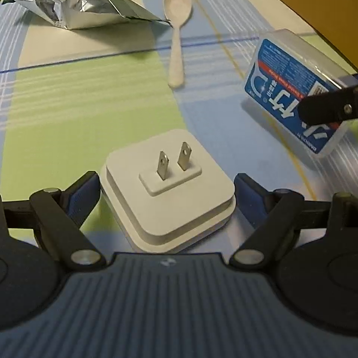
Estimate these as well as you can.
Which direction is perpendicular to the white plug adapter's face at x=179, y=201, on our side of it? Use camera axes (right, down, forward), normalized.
(0.09, -0.46, -0.88)
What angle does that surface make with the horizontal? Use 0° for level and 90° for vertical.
2°
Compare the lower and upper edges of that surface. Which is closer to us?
lower
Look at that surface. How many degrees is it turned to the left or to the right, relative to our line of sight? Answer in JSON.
{"direction": "right", "degrees": 6}
